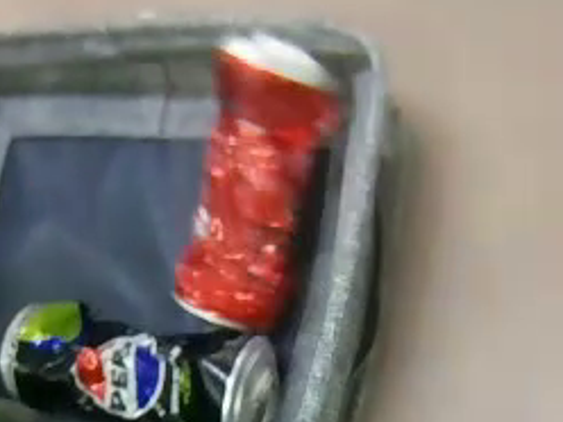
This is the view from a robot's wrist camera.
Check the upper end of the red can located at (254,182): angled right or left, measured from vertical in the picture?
Right.

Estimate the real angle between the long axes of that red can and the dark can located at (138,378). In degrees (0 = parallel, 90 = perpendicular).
80°.

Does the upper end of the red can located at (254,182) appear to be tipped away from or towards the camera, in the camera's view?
Towards the camera.

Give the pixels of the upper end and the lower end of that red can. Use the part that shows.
(285,39) and (220,324)

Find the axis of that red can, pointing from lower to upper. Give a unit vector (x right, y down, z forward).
x=0.24, y=-0.95, z=-0.20

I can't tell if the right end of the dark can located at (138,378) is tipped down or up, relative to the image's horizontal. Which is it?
Down.

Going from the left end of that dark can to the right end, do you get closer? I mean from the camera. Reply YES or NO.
YES

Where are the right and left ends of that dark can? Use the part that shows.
(275,411) and (1,347)

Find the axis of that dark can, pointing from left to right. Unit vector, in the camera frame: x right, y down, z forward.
x=0.93, y=0.12, z=-0.35

